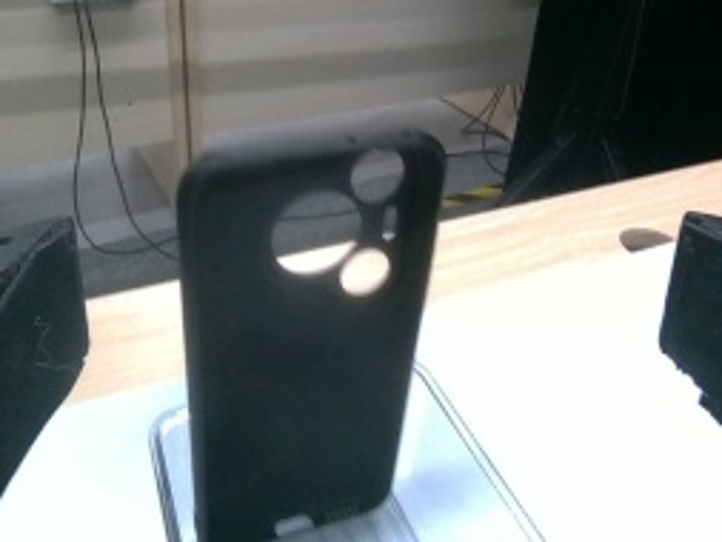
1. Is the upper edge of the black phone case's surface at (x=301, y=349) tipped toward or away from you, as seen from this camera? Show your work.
Normal (right, down, forward): [0.40, 0.57, -0.72]
Result: toward
